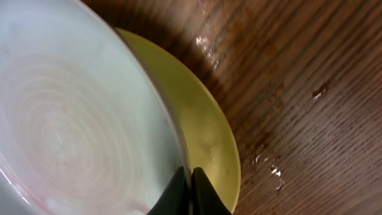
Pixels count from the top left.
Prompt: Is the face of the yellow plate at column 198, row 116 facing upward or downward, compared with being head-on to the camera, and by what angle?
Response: Downward by 19°.

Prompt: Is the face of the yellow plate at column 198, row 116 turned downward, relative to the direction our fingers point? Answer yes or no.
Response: No.

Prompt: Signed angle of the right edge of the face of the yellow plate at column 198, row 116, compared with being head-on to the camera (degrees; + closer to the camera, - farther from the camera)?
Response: 4

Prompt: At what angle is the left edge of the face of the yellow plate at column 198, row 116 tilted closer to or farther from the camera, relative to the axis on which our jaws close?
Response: Farther from the camera by 6°.

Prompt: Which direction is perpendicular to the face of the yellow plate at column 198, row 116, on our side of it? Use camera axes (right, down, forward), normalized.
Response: [-0.10, 0.28, -0.95]

